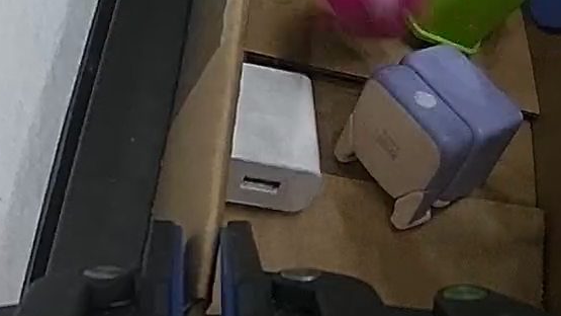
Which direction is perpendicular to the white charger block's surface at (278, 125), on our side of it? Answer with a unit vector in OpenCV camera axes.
(0.33, -0.59, -0.74)

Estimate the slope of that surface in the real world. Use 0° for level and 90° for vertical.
17°.

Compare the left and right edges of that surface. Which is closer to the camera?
The left edge.

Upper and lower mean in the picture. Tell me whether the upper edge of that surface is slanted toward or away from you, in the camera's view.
Away from me.

